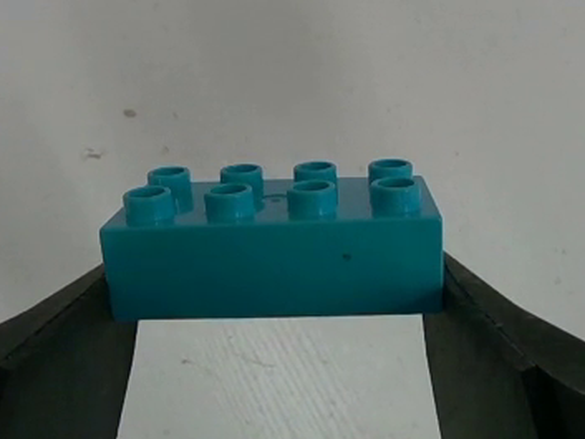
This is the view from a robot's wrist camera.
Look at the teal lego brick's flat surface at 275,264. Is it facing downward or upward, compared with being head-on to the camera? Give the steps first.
Normal (right, down, forward): x=-0.08, y=0.33, z=-0.94
Result: Down
